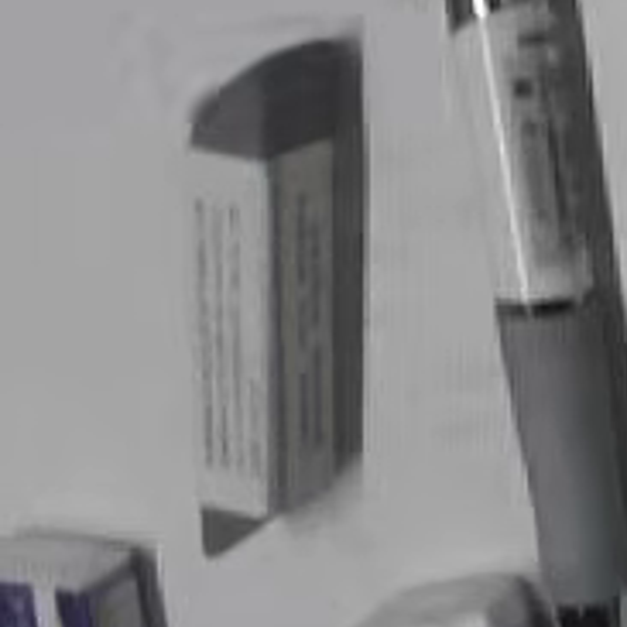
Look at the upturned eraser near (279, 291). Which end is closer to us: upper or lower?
Upper.
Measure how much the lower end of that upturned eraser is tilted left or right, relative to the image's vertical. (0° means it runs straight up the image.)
1° left.
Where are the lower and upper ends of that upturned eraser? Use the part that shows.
(272, 554) and (285, 21)
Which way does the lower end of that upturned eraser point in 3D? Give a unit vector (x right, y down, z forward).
(-0.04, 0.94, 0.34)
